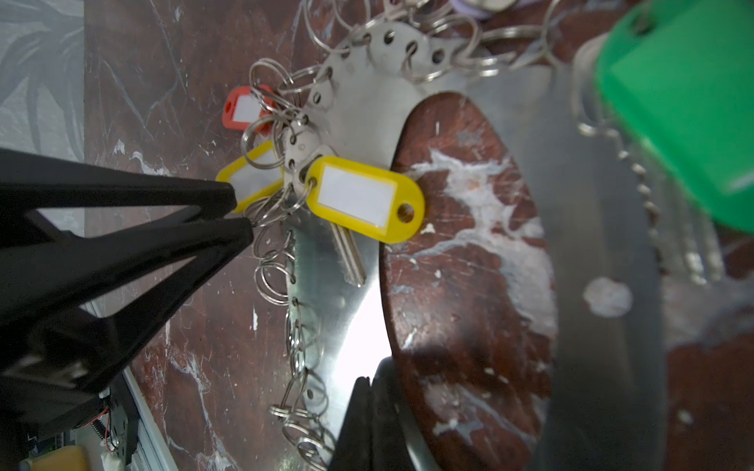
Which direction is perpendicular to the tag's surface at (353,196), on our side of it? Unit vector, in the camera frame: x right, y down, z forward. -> x=-0.50, y=0.02, z=-0.87
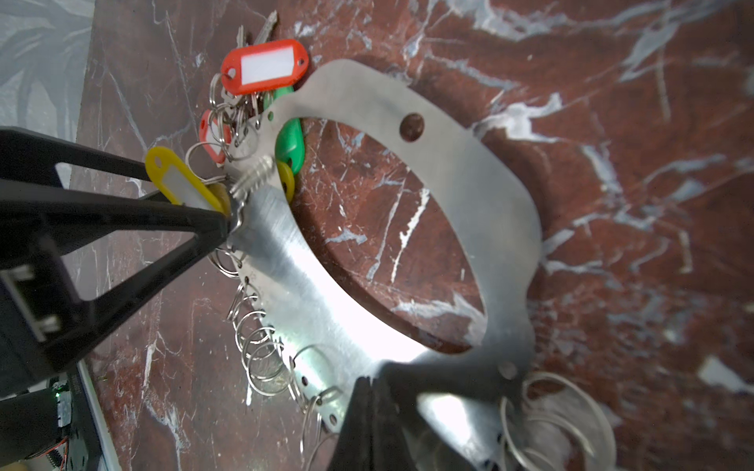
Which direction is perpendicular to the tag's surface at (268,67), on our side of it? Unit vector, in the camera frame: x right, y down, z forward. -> x=-0.20, y=-0.10, z=-0.97
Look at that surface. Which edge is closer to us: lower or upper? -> lower
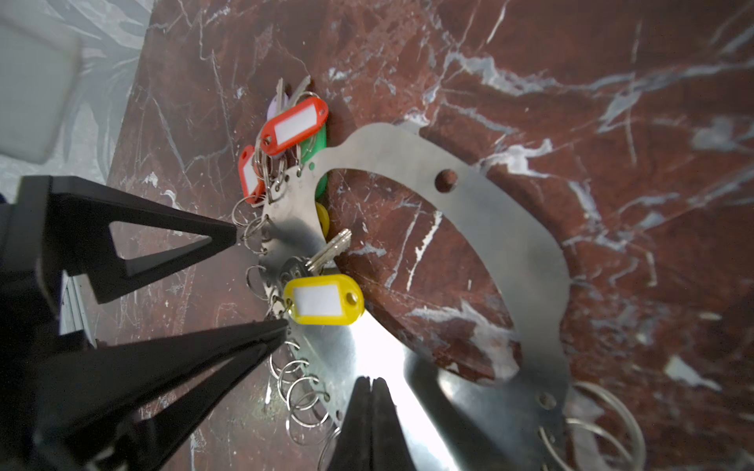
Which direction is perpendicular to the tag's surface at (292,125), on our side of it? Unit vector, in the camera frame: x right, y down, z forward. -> x=-0.37, y=-0.15, z=-0.92
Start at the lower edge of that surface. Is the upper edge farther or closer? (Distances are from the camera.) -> farther
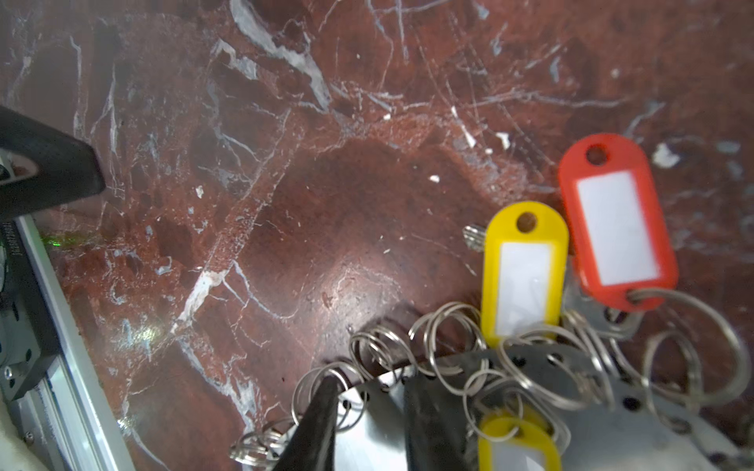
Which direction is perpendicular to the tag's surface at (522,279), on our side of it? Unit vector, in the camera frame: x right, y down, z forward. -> x=-0.28, y=0.01, z=-0.96
